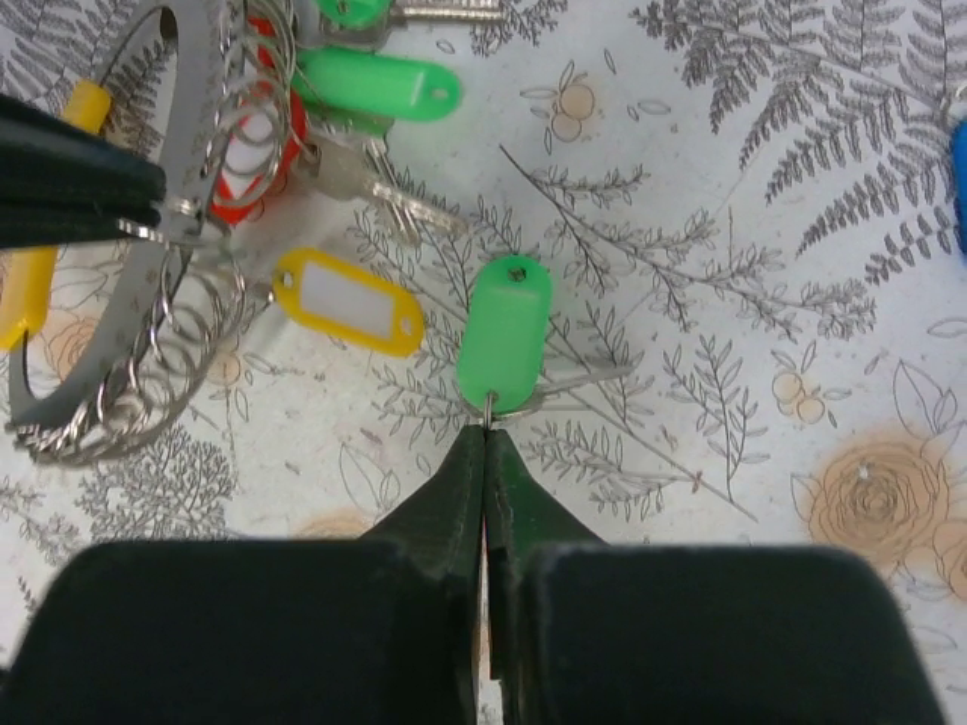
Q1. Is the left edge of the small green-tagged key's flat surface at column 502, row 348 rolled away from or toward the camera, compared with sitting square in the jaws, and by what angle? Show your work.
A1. Normal (right, down, forward): x=-0.15, y=-0.18, z=-0.97
Line between the fingertips: x=1.00, y=0.00, z=-0.02
Result: 8° away from the camera

